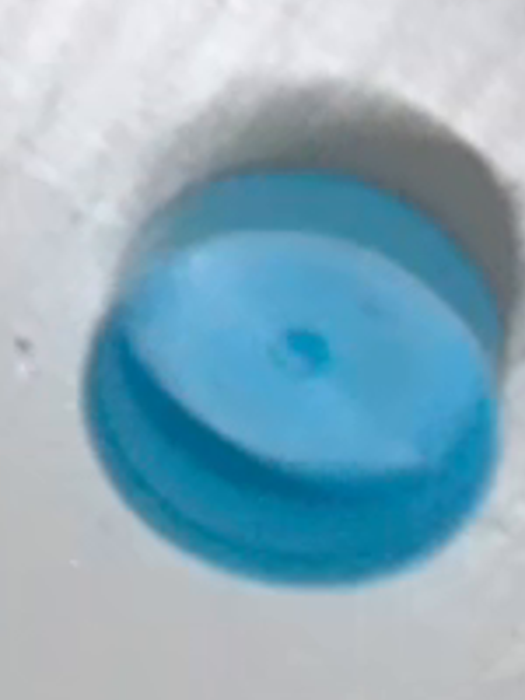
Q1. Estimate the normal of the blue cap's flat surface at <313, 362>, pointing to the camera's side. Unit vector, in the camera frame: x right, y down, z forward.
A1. (-0.16, 0.62, -0.77)

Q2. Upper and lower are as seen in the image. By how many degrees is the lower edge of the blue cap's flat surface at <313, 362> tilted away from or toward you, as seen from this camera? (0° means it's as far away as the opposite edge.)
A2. 39° away

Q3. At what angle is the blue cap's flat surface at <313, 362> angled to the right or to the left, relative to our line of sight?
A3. 11° left

